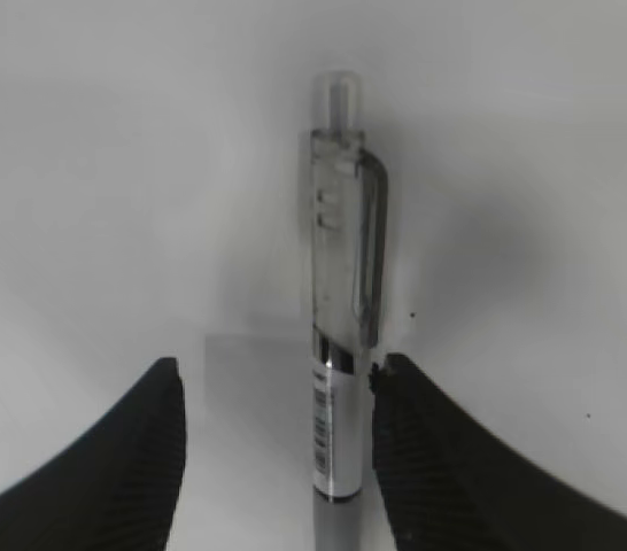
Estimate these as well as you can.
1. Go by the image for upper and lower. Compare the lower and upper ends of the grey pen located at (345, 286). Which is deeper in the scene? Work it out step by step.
Ends: upper (354, 72); lower (336, 509)
Axis, lower to upper (right, down, forward): x=0.02, y=-0.95, z=-0.30
Result: lower
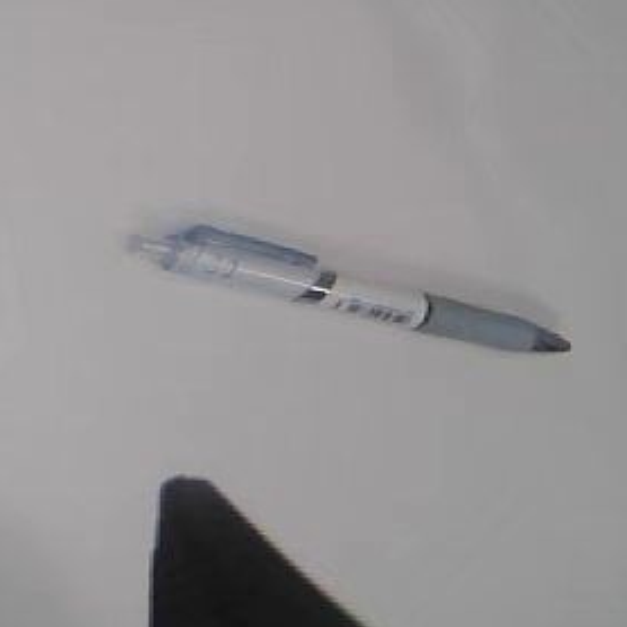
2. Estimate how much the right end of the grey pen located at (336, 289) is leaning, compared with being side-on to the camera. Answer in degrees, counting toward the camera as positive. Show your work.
Ends: right (568, 350); left (133, 235)
Axis, left to right (right, down, forward): x=0.83, y=0.22, z=0.51
Result: -32
